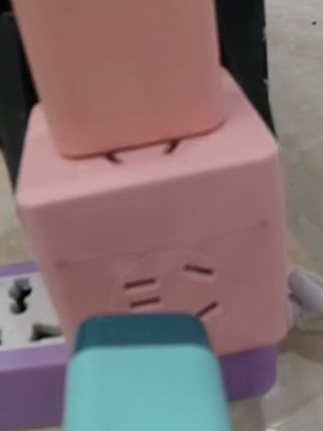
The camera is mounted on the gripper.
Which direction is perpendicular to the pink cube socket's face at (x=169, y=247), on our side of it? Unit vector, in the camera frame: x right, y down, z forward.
x=0.10, y=0.52, z=-0.85

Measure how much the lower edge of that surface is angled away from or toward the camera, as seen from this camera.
35° away from the camera

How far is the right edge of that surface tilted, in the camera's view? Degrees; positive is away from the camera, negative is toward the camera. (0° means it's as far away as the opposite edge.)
8

